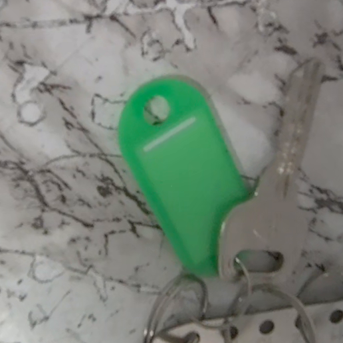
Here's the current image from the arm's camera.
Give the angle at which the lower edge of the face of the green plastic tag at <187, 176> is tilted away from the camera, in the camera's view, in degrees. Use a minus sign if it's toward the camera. 18
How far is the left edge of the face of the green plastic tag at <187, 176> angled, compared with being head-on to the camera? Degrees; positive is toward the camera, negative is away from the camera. 18
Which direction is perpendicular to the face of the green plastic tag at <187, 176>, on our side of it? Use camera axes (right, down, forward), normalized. x=0.27, y=0.28, z=-0.92
